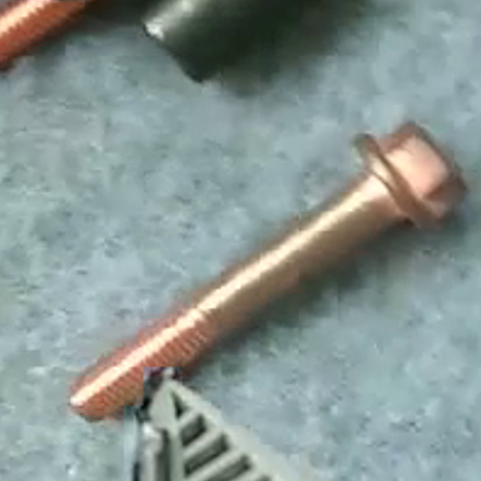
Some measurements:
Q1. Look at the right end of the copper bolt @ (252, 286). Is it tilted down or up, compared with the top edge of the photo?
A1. Up

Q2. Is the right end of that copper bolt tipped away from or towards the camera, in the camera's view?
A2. Towards

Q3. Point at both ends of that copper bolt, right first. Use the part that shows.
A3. (447, 157) and (72, 407)

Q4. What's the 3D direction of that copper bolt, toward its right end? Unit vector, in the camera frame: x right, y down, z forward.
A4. [0.80, -0.57, -0.18]

